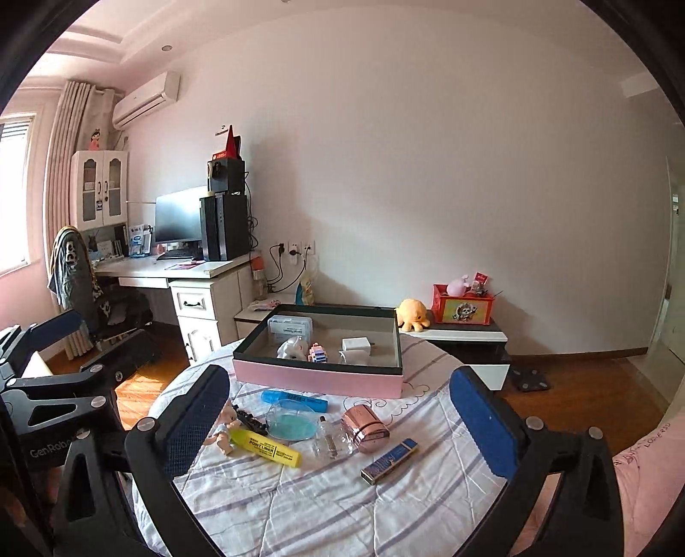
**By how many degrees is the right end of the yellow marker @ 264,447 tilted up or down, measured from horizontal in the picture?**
down by 23 degrees

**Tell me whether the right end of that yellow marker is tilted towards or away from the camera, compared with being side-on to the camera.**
towards

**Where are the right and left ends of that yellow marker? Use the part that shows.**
299,460 and 230,431

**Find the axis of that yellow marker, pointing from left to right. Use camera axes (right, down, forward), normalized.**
[0.94, 0.10, -0.32]

